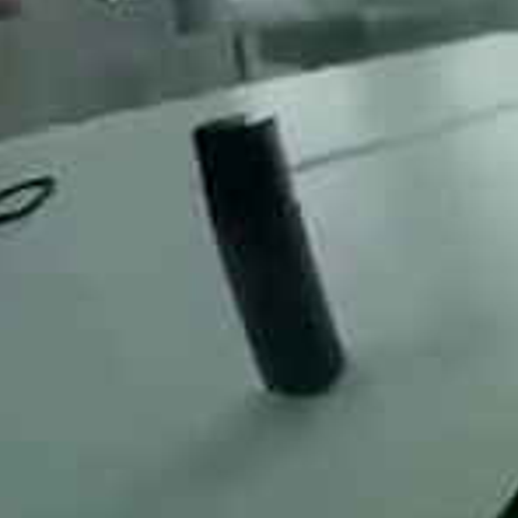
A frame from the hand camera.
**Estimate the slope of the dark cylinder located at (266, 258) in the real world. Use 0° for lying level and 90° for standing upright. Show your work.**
Ends: upper (233, 117); lower (313, 394)
Axis, lower to upper (right, down, forward): [-0.26, -0.93, -0.28]
Up: [-0.25, -0.92, -0.30]
Result: 89°.

